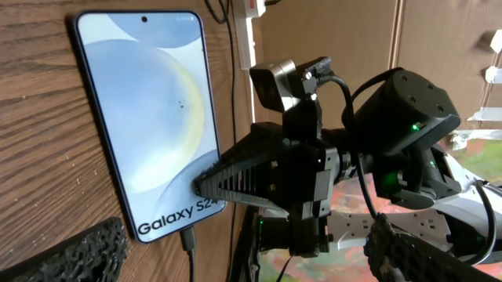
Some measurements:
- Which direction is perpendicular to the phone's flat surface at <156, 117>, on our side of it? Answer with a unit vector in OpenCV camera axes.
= [0.62, 0.18, -0.77]
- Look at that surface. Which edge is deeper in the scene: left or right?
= Right.
